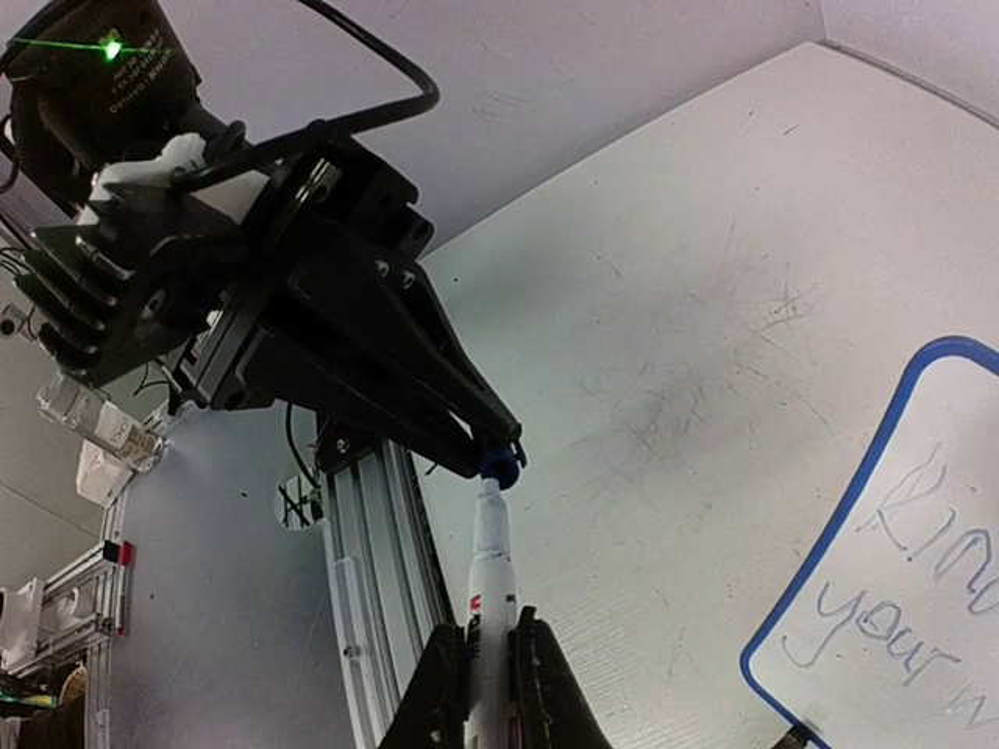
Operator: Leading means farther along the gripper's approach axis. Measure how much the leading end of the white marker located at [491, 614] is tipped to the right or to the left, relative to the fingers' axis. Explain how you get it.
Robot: Ends: upper [492, 479]; lower [490, 748]
Axis, lower to upper (right, down, forward): (-0.01, -0.38, 0.92)
Fingers: (-0.02, -0.44, 0.90)
Result: 1 degree right
